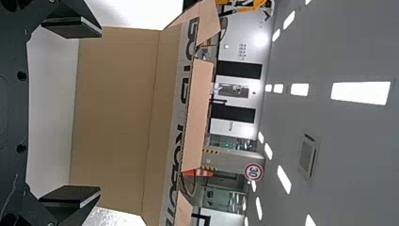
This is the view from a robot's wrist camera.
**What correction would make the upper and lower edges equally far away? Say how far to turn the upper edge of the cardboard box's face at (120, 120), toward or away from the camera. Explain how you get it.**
Normal (right, down, forward): x=-0.09, y=0.08, z=-0.99
Result: turn it away from the camera by 7 deg

